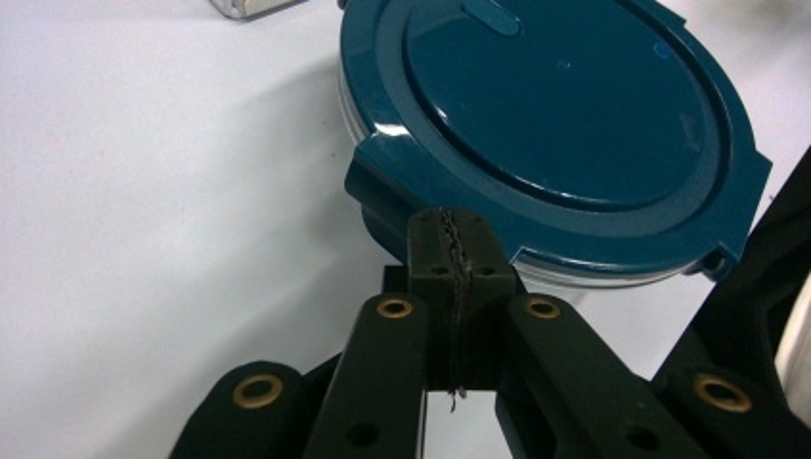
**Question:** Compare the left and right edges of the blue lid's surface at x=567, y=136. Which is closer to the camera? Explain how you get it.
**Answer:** Normal (right, down, forward): (0.21, -0.42, -0.88)
Result: Left.

